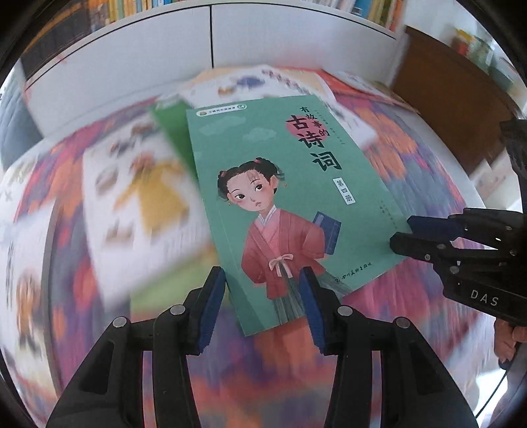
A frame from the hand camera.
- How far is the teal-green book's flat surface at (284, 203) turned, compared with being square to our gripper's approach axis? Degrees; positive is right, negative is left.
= 3
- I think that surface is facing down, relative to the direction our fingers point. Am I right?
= No
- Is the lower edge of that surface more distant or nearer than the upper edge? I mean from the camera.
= Nearer
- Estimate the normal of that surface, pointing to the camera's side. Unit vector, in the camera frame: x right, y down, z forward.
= [0.06, -0.44, -0.90]
